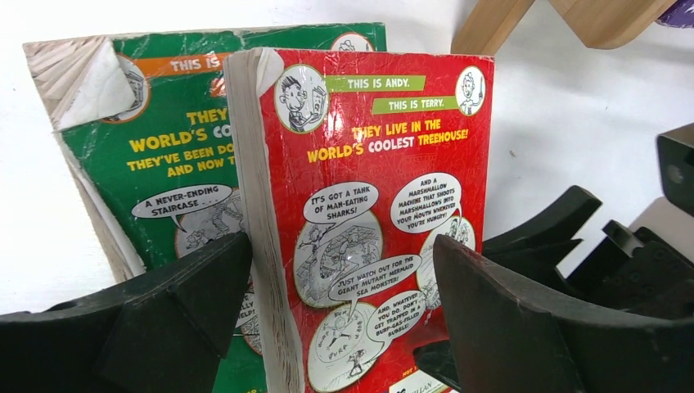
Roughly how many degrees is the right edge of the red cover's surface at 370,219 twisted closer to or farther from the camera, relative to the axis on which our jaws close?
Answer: farther from the camera by 33 degrees
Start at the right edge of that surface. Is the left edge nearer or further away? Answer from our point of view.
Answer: nearer
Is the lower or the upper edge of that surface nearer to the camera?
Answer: the upper edge
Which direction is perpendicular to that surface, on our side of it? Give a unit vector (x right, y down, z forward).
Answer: [0.52, 0.22, -0.83]
